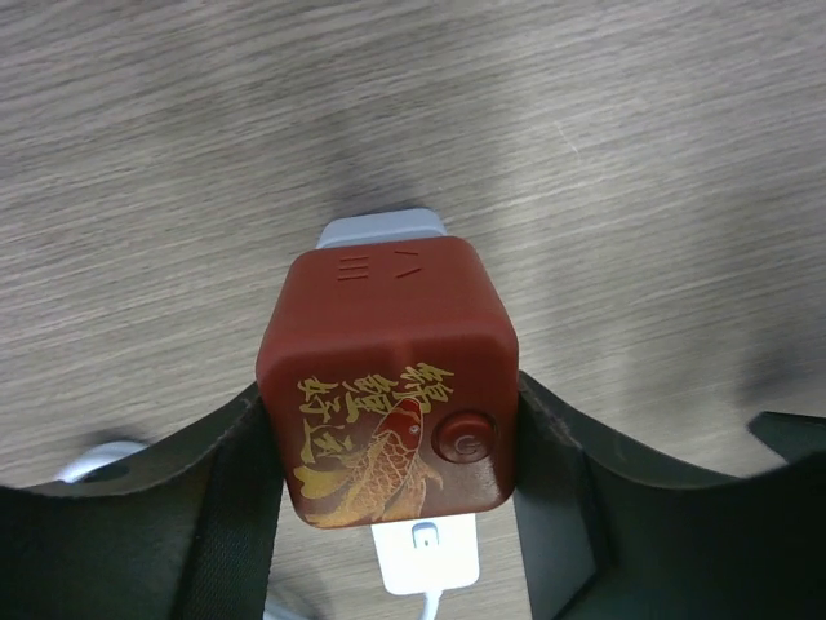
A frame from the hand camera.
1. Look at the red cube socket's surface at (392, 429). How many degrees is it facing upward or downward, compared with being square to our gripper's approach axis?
26 degrees upward
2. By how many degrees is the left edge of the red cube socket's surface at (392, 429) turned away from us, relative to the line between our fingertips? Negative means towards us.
-4
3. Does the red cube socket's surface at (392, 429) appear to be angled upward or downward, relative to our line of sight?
downward
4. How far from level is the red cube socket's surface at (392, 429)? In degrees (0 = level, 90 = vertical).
3 degrees
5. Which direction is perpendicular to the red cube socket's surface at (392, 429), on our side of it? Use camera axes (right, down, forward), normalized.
[0.07, 0.41, -0.91]
